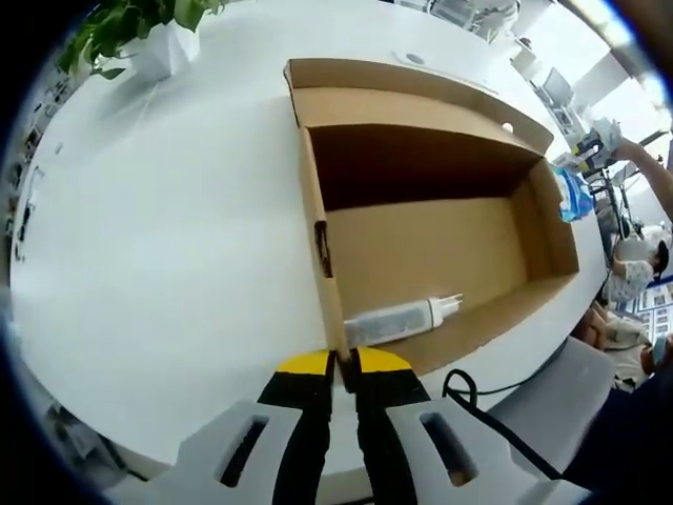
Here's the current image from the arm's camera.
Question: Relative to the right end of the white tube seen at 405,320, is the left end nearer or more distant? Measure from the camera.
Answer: Nearer.

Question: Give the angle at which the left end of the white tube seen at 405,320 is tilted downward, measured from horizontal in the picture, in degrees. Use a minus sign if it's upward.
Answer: 18

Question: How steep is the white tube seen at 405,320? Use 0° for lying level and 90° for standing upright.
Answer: 3°.

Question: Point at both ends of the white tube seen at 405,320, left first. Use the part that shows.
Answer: 346,337 and 463,299

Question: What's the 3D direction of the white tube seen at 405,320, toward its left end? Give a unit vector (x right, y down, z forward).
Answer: (-0.96, 0.16, -0.21)

